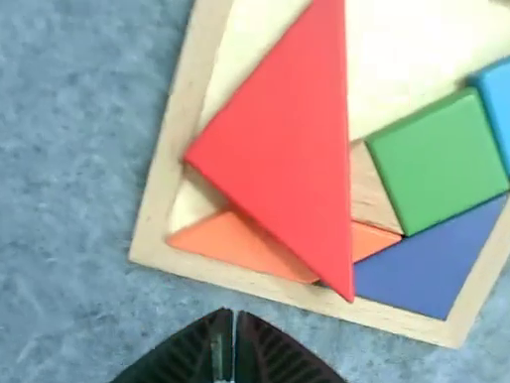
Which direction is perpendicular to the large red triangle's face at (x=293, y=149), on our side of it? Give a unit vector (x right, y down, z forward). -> (-0.01, 0.11, -0.99)
